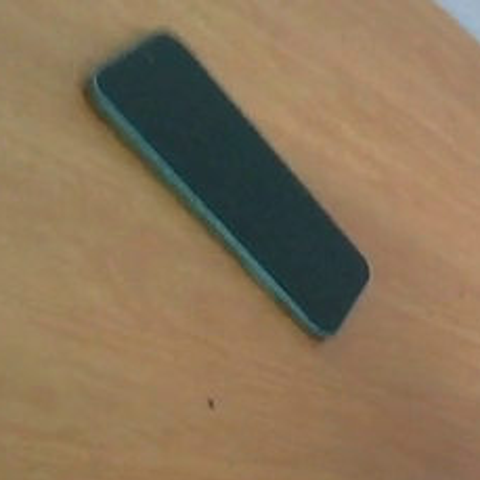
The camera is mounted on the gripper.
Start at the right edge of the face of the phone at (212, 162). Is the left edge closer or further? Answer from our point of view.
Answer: closer
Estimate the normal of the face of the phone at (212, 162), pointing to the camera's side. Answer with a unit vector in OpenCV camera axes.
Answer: (0.58, -0.48, -0.66)
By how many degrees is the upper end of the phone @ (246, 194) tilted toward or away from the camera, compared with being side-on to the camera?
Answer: toward the camera by 3°
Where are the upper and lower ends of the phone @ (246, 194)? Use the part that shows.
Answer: (116, 54) and (356, 314)
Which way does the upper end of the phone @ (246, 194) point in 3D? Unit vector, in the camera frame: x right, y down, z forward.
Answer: (-0.68, -0.72, -0.09)
